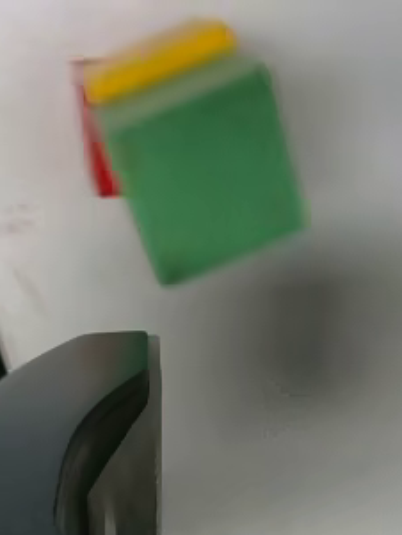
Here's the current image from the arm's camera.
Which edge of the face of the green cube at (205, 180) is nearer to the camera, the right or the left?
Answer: left
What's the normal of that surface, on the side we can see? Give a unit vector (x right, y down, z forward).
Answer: (0.17, 0.24, -0.96)
